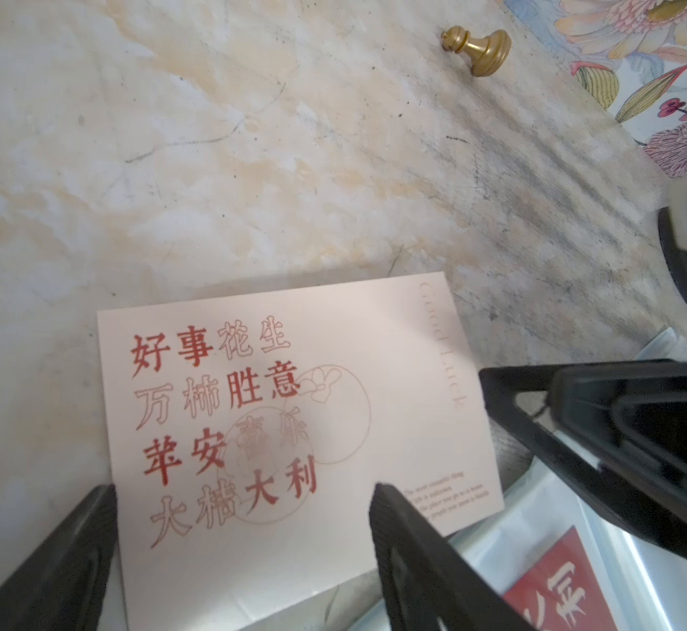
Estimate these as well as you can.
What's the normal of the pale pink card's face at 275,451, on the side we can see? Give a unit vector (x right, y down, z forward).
x=0.58, y=-0.19, z=-0.79
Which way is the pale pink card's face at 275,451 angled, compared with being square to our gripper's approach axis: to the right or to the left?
right
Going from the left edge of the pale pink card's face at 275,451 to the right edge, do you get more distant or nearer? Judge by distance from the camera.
more distant
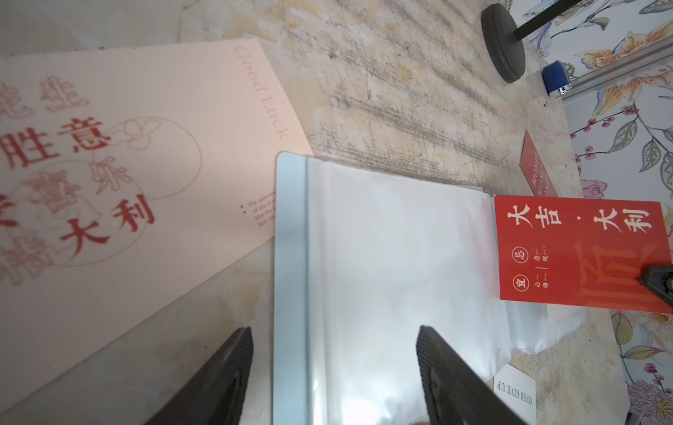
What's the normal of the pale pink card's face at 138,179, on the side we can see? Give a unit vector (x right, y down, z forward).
x=0.57, y=-0.15, z=-0.81
